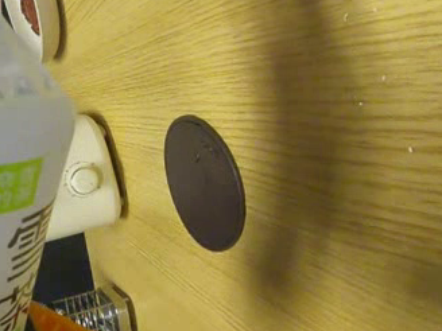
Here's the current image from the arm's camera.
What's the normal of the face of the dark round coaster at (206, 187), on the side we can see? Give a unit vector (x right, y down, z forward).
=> x=-0.81, y=0.23, z=-0.53
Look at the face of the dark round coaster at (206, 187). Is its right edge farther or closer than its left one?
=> Closer.
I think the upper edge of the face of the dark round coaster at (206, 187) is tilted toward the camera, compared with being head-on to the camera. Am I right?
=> Yes.
